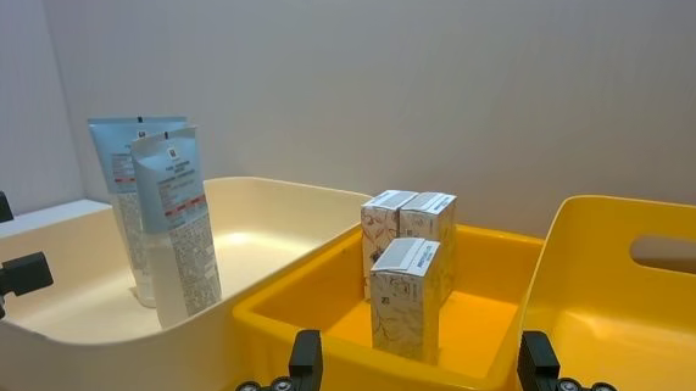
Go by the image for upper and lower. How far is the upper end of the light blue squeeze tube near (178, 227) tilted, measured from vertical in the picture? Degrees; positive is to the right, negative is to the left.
-7
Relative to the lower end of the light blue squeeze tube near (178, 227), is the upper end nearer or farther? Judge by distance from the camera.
nearer
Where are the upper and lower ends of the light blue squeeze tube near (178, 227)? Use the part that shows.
(166, 127) and (190, 323)
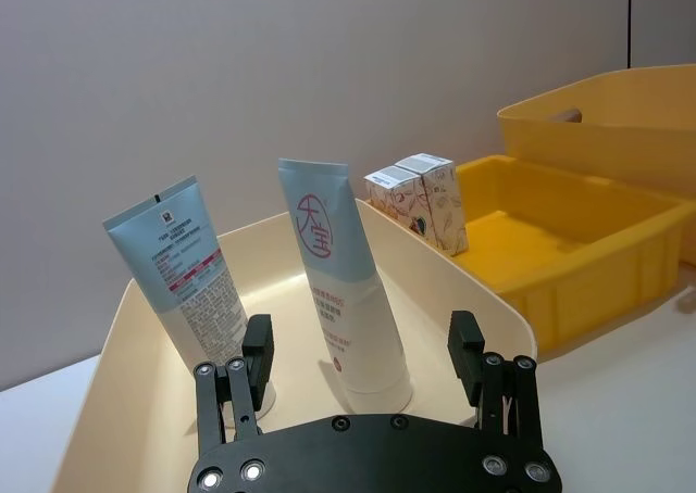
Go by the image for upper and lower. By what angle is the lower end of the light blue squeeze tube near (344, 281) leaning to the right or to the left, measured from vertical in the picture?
17° right
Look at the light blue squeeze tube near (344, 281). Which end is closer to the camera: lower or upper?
upper
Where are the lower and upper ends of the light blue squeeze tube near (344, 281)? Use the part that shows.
(385, 415) and (305, 152)
